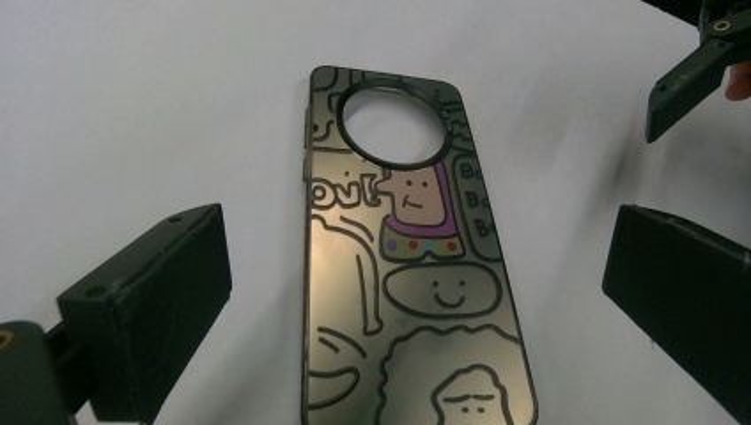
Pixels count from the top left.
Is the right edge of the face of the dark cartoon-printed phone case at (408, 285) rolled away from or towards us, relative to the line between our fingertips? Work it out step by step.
Normal (right, down, forward): (0.21, -0.51, -0.84)
Line between the fingertips: (1.00, 0.01, 0.00)
Result: Away
